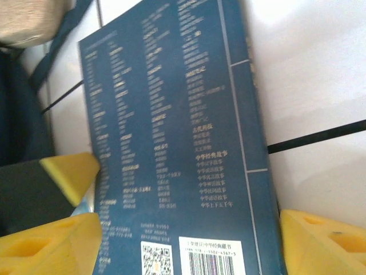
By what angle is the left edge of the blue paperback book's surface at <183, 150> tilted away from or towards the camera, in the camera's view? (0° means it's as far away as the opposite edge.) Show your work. Normal (right, down, forward): (-0.58, -0.08, -0.81)
Result: 35 deg away from the camera
